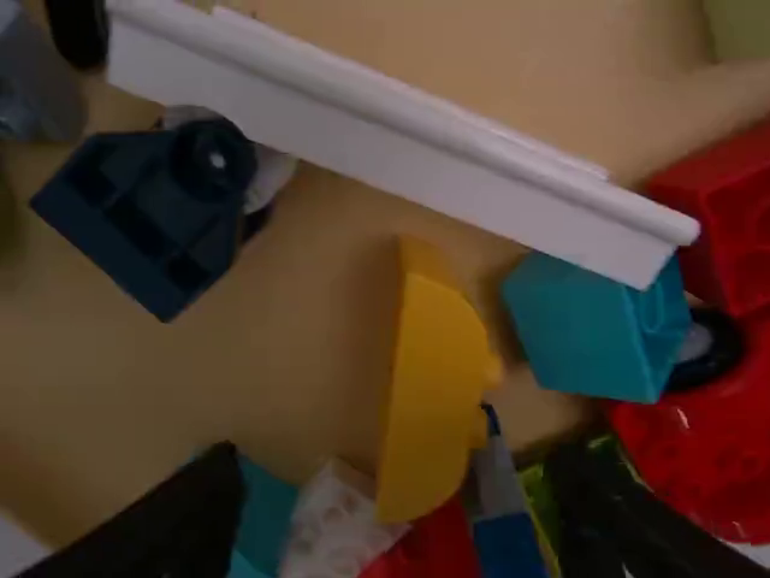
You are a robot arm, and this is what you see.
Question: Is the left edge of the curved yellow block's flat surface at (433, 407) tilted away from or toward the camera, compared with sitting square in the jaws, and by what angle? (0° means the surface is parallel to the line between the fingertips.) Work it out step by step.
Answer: Normal (right, down, forward): x=-0.01, y=0.35, z=-0.94
Line between the fingertips: x=1.00, y=-0.01, z=-0.03
Result: Toward the camera by 1 degree

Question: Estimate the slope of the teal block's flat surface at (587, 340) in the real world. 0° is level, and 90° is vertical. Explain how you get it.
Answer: Normal (right, down, forward): x=-0.65, y=0.47, z=-0.60
Up: x=-0.01, y=0.35, z=-0.94
Result: 43 degrees

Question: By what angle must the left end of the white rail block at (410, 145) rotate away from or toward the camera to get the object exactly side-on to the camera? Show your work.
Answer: Ends: left (104, 17); right (682, 262)
Axis, right to left (right, down, forward): x=-0.93, y=-0.35, z=-0.12
Result: Turn it away from the camera by 5 degrees

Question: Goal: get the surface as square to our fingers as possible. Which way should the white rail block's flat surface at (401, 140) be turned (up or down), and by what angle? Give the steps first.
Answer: Normal (right, down, forward): x=-0.08, y=0.50, z=-0.86
Fingers: x=0.02, y=-0.43, z=0.90
Result: Turn it up by 5 degrees

